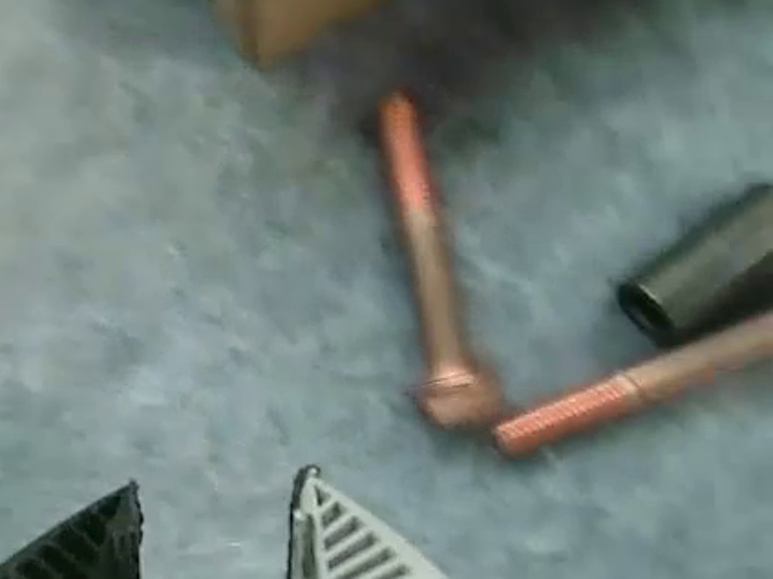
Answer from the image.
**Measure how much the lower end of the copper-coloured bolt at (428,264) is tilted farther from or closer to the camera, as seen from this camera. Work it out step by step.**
Ends: lower (465,427); upper (391,96)
Axis, upper to lower (right, down, forward): (0.22, 0.96, -0.15)
Result: Closer by 10°

